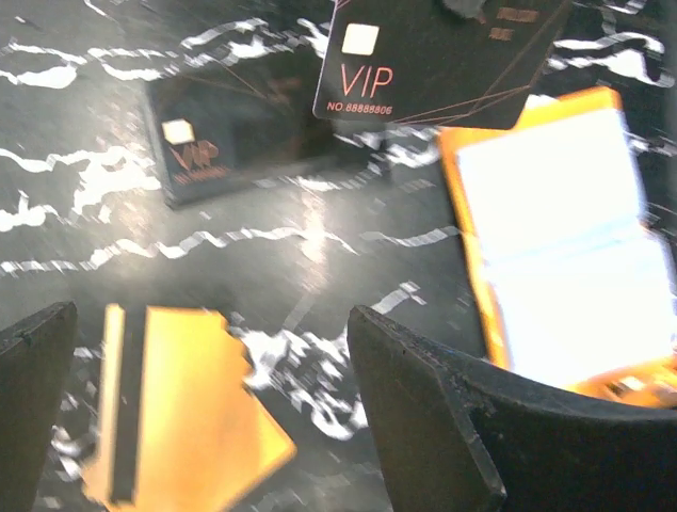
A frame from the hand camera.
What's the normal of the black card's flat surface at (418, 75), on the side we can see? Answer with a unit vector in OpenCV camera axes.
x=0.34, y=0.54, z=-0.77
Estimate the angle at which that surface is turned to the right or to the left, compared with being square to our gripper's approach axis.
Right by 8°
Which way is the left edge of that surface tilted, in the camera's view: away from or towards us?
Towards
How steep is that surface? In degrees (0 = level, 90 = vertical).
33°
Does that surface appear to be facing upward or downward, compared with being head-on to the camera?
Down
